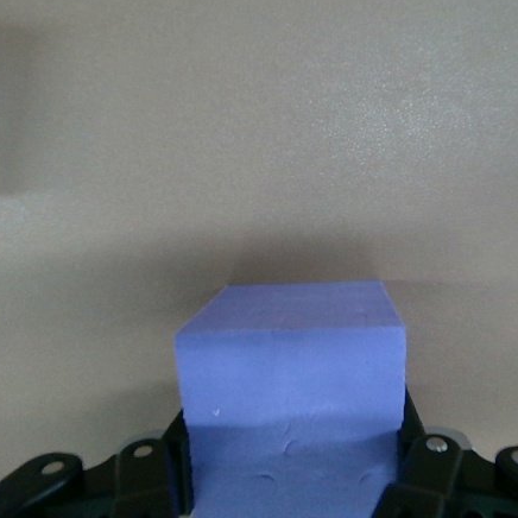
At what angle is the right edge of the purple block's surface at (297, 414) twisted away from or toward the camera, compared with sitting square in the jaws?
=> away from the camera by 1 degree
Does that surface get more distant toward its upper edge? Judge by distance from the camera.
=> no
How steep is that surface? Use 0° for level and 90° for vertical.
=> 0 degrees
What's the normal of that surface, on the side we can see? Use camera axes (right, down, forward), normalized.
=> [-0.14, 0.15, -0.98]
